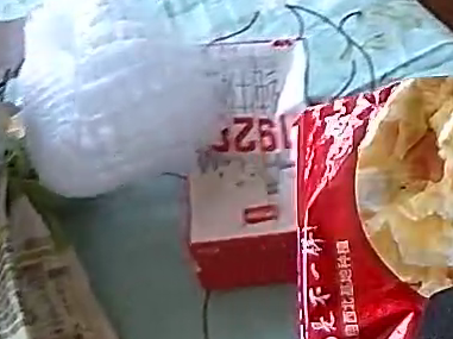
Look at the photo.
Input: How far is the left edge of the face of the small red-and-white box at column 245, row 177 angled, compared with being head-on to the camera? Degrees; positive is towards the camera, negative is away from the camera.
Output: -3
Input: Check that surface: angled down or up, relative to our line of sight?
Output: Up.
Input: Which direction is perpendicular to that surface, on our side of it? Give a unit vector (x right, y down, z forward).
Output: (-0.06, -0.63, -0.77)
